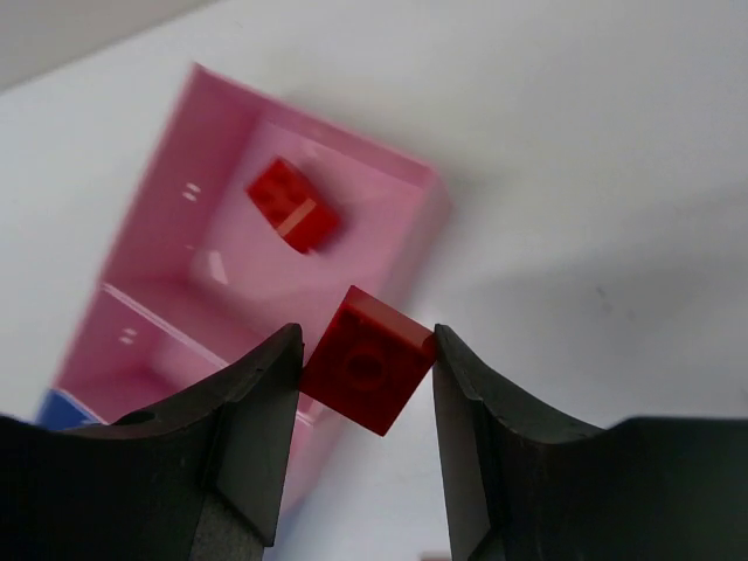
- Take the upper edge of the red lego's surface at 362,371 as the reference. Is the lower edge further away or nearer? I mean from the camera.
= Further away
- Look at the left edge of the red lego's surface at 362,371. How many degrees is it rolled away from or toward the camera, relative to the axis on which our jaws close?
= 6° away
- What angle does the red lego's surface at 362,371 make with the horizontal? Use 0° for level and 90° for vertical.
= 17°
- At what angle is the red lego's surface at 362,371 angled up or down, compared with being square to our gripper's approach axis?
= 39° up
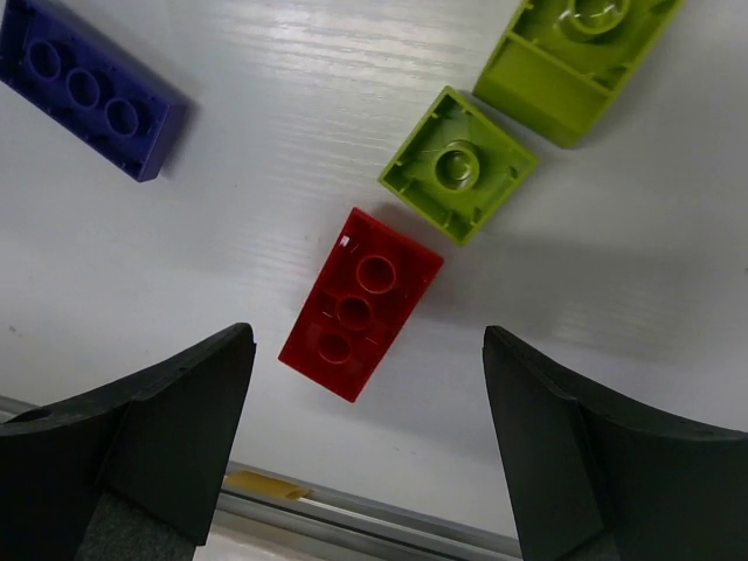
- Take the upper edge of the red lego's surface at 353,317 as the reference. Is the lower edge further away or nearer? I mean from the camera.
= Further away
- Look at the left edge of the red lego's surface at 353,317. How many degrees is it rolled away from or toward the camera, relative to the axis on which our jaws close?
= 9° away
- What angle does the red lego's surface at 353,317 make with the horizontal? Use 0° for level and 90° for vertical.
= 4°
